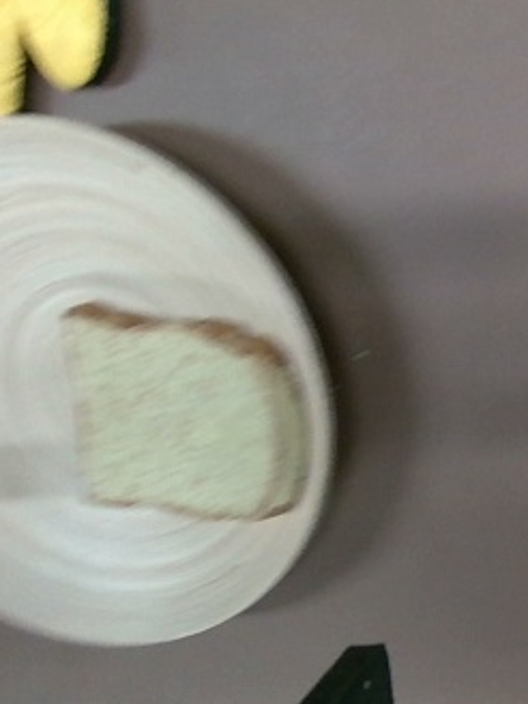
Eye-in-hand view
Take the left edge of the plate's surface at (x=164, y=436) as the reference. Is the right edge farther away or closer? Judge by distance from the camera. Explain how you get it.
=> Normal (right, down, forward): x=-0.63, y=0.18, z=-0.76
Result: closer
